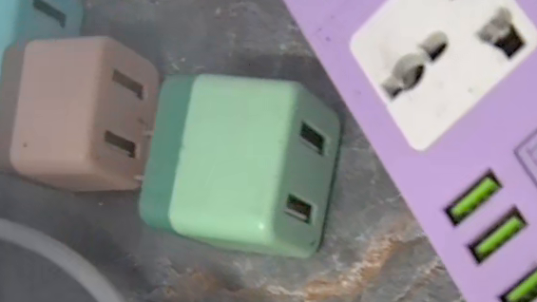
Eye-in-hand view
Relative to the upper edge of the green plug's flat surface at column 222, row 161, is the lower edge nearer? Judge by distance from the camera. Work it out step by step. Normal (right, down, forward): [-0.57, -0.31, -0.76]
Result: yes
